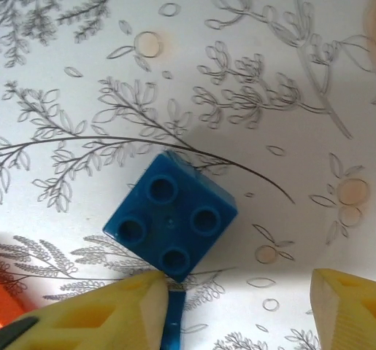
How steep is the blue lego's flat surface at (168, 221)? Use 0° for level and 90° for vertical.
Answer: 2°.
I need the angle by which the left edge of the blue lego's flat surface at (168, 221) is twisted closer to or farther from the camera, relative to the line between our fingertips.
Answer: 4° closer.
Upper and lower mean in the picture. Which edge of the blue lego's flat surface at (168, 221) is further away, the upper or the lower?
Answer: Lower.
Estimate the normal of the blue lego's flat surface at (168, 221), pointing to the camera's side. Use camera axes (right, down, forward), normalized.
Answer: x=-0.08, y=0.14, z=-0.99
